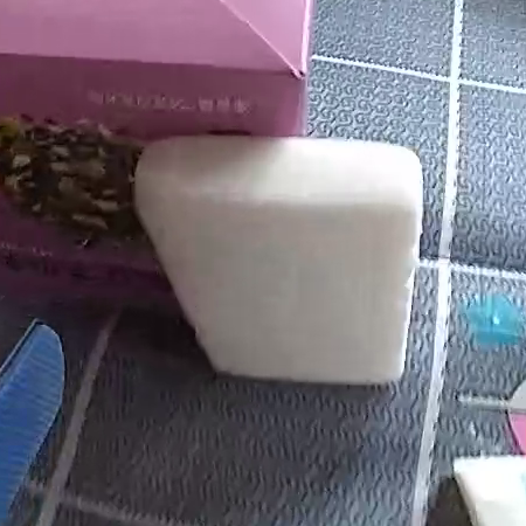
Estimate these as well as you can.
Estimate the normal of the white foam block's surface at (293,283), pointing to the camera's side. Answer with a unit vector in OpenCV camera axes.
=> (-0.13, 0.84, -0.52)
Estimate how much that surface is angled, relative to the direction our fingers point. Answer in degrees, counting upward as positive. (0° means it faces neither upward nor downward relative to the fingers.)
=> -32
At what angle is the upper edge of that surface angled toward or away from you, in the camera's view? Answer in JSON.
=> {"direction": "toward", "degrees": 60}
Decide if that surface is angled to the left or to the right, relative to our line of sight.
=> Left
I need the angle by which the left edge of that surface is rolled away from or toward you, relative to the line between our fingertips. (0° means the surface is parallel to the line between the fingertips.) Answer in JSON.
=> {"direction": "away", "degrees": 5}
